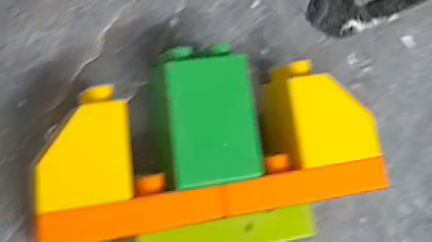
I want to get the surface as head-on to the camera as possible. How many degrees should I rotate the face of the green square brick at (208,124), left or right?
turn it left by 17°
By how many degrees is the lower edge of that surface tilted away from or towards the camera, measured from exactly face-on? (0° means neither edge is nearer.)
towards by 4°
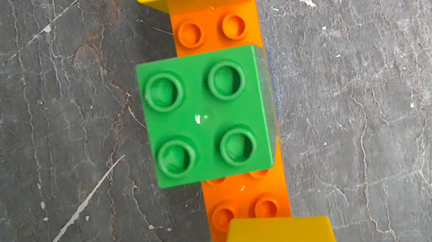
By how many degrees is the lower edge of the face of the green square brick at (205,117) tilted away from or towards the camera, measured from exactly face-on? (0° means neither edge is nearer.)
away by 10°
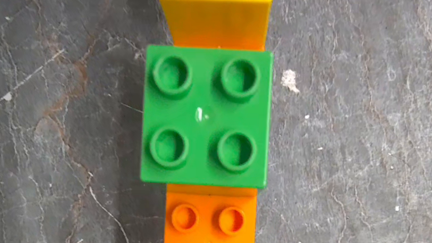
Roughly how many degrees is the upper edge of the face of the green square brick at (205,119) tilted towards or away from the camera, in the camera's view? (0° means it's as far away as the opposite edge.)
away by 13°
